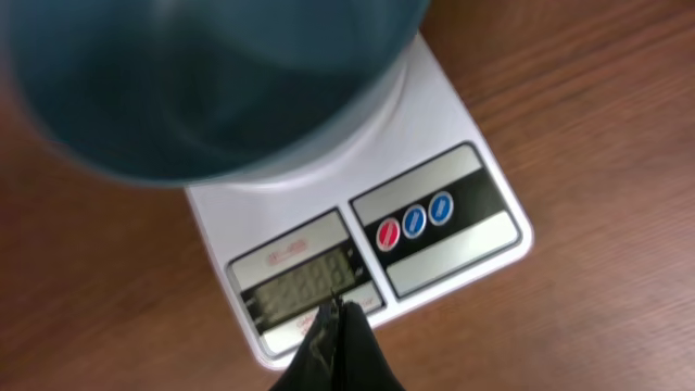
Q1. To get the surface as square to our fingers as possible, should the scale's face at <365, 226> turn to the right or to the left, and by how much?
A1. turn it to the right by 9°

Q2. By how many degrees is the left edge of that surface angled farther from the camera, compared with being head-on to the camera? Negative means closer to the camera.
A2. 5

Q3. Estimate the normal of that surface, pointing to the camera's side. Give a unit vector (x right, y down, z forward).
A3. [-0.14, -0.07, -0.99]

